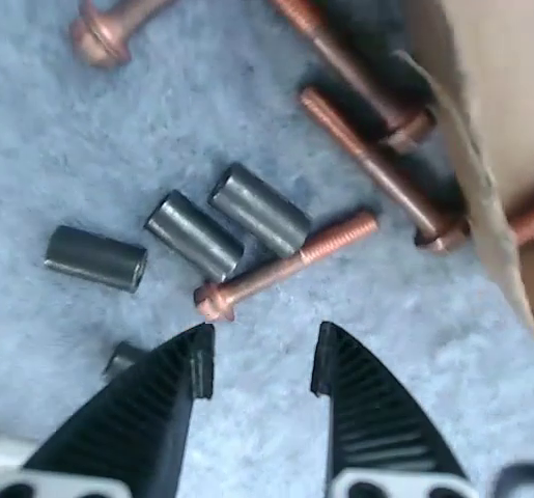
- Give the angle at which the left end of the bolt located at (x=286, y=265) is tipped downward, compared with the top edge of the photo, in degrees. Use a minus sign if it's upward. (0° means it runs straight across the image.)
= 28
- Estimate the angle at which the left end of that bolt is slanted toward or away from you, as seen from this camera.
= 11 degrees away
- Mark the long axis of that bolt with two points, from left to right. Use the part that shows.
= (x=199, y=312) and (x=375, y=217)
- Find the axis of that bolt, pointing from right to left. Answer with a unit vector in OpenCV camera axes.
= [-0.86, 0.48, 0.20]
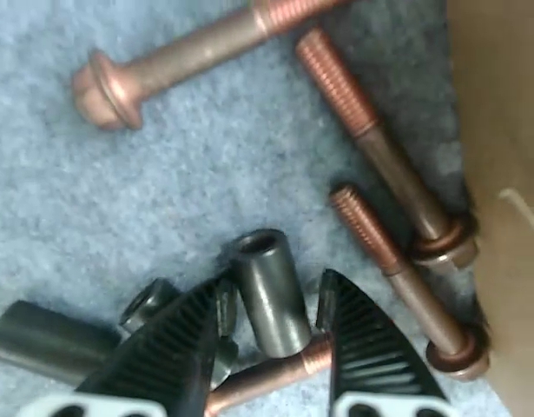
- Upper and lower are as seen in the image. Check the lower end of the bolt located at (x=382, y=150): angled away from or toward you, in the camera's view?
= away
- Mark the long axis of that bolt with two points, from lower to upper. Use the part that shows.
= (x=463, y=267) and (x=304, y=36)
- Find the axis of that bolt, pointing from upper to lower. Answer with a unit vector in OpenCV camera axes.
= [0.61, 0.75, 0.25]
